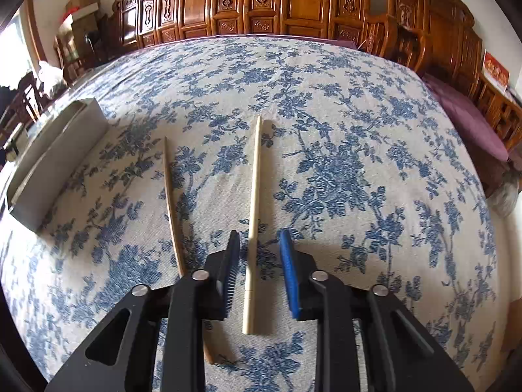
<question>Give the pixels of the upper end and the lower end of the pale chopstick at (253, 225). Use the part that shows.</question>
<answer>(259, 116) and (248, 334)</answer>
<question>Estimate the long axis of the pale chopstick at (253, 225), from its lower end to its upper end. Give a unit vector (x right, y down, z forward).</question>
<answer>(0.03, -0.85, 0.53)</answer>
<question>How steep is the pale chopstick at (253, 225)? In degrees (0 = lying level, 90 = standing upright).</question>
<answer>0 degrees</answer>
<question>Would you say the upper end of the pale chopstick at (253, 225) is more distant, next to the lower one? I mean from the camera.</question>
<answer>yes</answer>
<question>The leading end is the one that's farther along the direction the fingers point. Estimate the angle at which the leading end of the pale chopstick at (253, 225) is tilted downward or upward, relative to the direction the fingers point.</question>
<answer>41 degrees up</answer>
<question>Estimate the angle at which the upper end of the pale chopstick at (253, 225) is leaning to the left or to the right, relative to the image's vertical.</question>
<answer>3 degrees right</answer>
